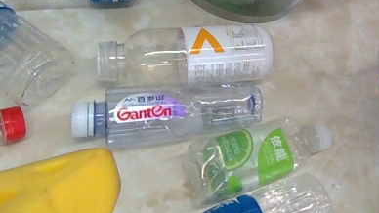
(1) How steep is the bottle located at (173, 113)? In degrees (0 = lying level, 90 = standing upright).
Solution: 2 degrees
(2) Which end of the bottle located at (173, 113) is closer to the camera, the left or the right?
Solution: left
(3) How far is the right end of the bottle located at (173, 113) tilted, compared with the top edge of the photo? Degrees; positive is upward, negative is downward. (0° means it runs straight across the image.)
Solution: 5
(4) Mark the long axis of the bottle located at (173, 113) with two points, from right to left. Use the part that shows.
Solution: (262, 105) and (71, 122)
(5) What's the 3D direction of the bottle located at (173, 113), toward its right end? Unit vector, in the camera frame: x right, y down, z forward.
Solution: (0.96, -0.05, 0.27)
